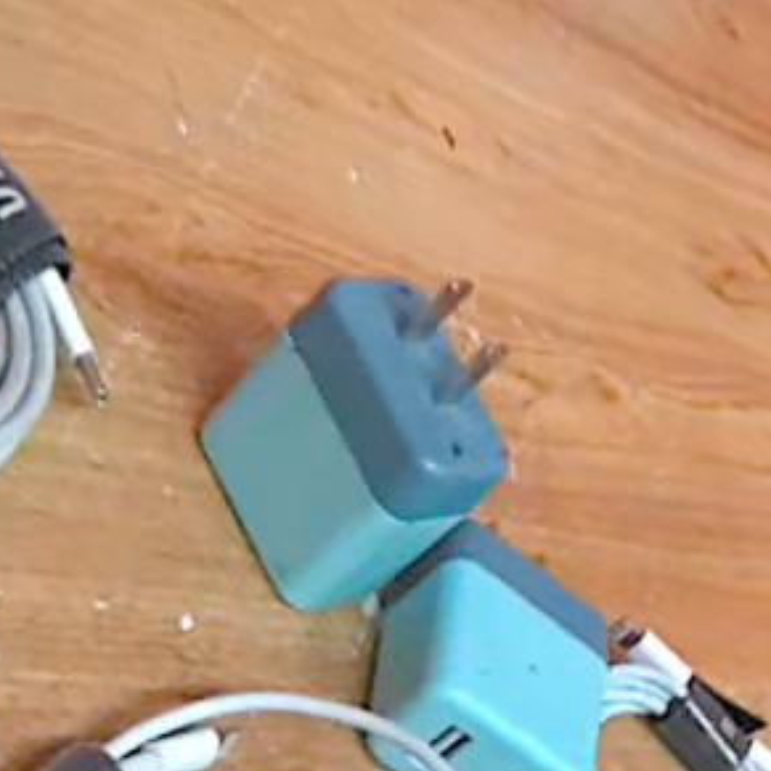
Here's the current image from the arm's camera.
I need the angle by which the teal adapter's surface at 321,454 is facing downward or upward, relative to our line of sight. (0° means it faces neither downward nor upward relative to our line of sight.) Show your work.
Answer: Normal (right, down, forward): [-0.62, 0.03, -0.78]
Result: 4 deg down.
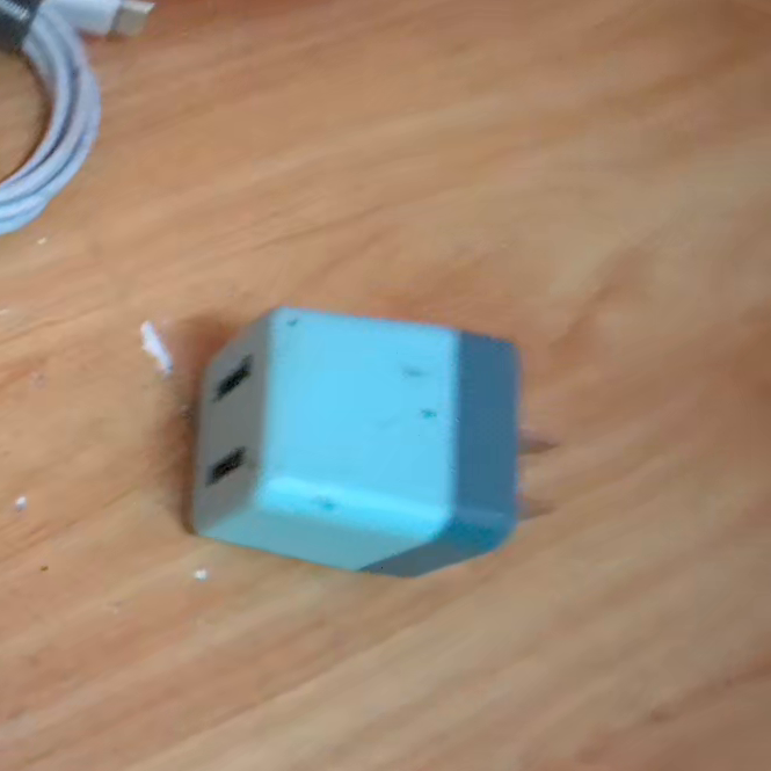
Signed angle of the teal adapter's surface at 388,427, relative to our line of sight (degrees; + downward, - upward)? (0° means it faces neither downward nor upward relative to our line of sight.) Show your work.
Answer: Normal (right, down, forward): [0.51, -0.39, -0.77]
Result: -25
